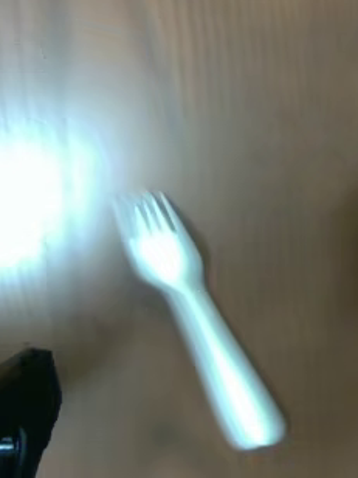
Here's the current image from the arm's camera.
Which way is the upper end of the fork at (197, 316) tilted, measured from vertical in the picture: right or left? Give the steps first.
Ends: upper (135, 192); lower (264, 449)
Result: left

